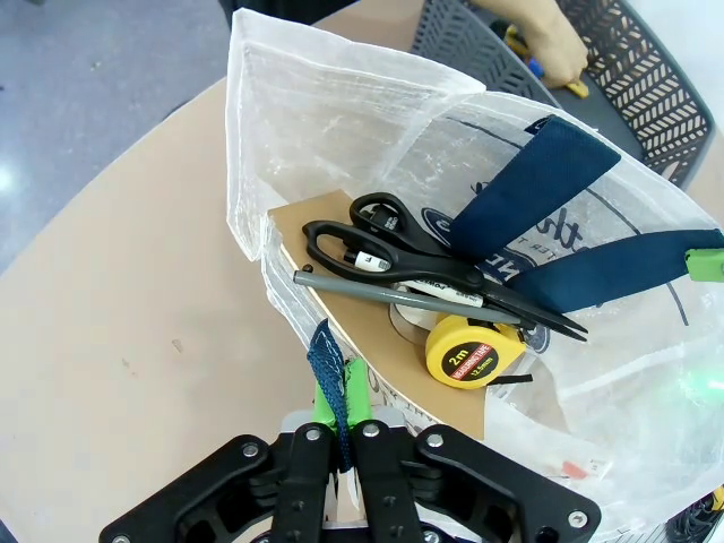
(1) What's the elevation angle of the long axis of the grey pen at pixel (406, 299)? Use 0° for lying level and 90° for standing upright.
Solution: 0 degrees
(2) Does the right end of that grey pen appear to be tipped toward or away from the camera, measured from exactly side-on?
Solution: Away from the camera
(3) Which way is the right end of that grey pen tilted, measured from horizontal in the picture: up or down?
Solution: Down
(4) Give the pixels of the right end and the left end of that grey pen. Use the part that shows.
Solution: (520, 321) and (293, 276)
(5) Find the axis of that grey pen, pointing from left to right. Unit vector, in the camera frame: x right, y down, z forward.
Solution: [0.97, 0.20, 0.11]
